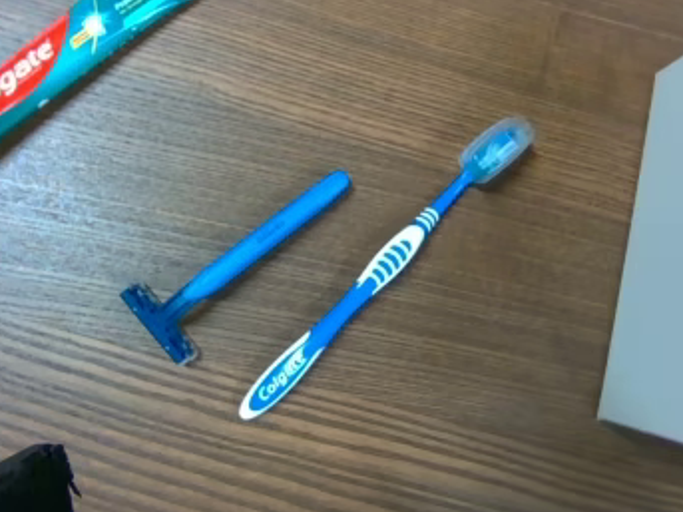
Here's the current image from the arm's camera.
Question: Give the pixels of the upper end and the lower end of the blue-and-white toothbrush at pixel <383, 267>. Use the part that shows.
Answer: <523, 119> and <242, 418>

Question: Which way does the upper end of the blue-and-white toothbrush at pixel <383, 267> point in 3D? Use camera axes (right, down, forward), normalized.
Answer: [0.69, -0.71, 0.14]

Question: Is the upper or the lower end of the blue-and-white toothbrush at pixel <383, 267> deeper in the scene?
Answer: upper

